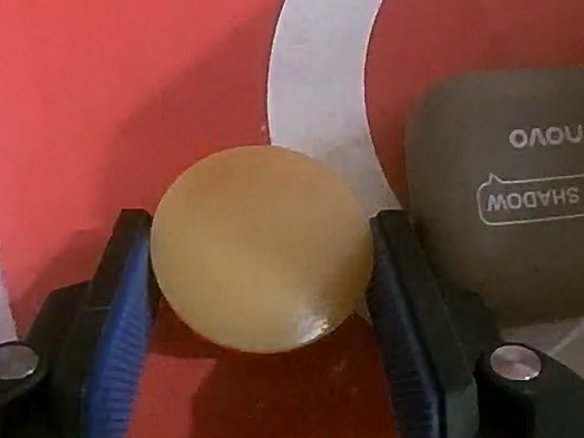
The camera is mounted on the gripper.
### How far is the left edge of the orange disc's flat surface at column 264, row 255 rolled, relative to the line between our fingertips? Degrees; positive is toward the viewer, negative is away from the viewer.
5

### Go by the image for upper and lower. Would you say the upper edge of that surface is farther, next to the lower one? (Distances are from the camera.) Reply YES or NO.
YES

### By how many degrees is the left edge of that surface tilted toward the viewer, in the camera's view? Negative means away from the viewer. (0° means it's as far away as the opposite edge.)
7

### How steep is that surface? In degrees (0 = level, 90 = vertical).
13°

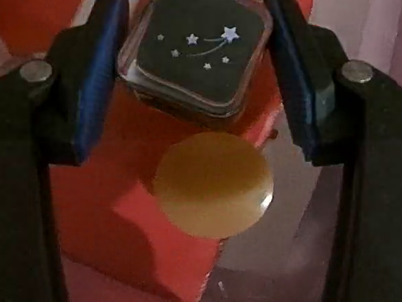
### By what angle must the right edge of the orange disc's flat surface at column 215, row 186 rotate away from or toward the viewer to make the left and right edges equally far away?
Turn it away from the viewer by 4°

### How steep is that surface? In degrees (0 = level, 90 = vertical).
4°

